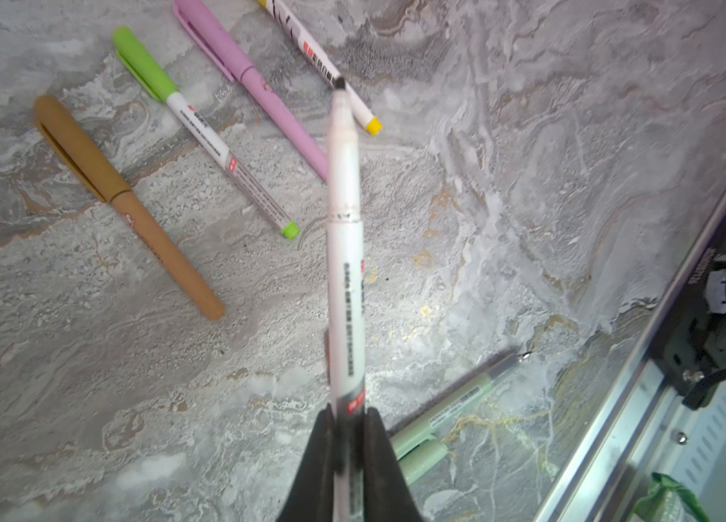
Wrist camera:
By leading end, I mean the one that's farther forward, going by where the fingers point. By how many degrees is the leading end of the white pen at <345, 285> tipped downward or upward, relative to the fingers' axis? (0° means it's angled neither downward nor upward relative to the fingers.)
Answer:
up by 73°
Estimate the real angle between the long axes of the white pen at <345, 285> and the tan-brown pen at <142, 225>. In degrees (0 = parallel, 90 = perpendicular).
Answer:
38°
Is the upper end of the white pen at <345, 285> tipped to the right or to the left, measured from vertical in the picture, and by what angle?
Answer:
left by 1°
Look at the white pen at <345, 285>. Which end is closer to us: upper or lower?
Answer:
upper
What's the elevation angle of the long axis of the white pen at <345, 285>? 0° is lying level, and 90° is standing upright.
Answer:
13°
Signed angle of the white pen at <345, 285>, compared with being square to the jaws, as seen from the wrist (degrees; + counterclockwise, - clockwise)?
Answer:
1
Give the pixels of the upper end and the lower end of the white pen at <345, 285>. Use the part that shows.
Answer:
<341, 77> and <350, 521>
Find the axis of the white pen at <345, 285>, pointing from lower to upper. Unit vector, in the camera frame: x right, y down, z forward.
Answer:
x=-0.01, y=-0.98, z=-0.18
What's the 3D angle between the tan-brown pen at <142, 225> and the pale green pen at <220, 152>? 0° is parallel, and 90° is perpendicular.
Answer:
4°
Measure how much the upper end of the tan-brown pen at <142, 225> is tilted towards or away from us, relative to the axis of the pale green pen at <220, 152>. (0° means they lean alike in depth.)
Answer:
towards by 2°
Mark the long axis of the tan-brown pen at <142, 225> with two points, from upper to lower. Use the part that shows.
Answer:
<33, 99> and <221, 316>
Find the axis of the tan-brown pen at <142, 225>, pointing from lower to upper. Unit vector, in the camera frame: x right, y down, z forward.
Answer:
x=-0.63, y=-0.76, z=-0.17
